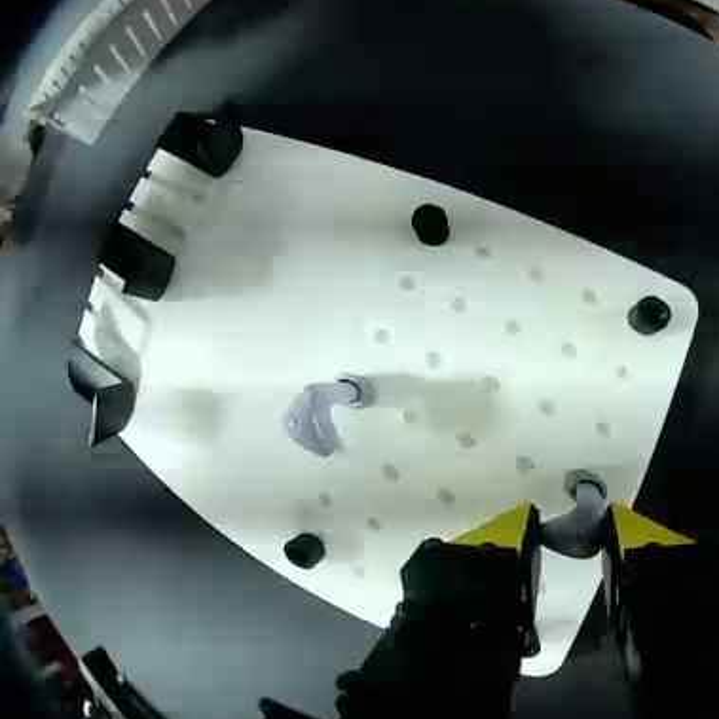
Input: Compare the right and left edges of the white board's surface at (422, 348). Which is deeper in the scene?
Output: The left edge.
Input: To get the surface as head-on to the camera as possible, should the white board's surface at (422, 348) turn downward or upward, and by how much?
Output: Turn it downward by 9°.
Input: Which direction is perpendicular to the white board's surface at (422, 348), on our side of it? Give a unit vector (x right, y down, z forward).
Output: [-0.33, -0.12, -0.93]
